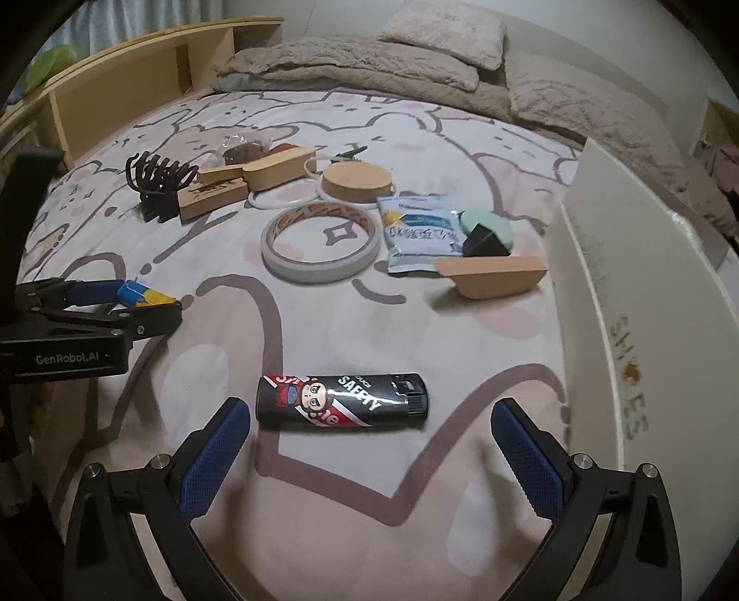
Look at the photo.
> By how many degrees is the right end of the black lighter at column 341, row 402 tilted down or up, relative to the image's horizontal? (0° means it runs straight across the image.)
0°
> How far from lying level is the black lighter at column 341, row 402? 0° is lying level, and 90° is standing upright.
1°
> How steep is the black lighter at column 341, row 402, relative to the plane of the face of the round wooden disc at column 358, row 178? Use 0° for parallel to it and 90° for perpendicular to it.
4°
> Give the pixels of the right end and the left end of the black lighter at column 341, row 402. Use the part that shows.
column 428, row 399 and column 256, row 400
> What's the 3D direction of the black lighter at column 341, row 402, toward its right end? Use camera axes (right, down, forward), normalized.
(1.00, -0.01, 0.04)
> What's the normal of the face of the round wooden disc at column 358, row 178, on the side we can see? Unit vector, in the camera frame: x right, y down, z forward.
(0.10, -0.63, -0.77)
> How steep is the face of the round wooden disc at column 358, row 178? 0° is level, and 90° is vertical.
4°
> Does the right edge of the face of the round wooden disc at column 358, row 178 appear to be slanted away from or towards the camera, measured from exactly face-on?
Away from the camera
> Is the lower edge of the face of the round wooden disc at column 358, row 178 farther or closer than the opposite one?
Closer
